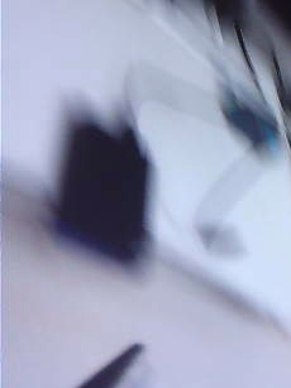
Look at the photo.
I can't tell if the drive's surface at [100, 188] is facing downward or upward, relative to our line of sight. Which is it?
Up.
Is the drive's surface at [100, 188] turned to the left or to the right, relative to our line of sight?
Right.
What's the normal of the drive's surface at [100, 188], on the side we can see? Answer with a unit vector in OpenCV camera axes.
(0.69, -0.51, -0.51)
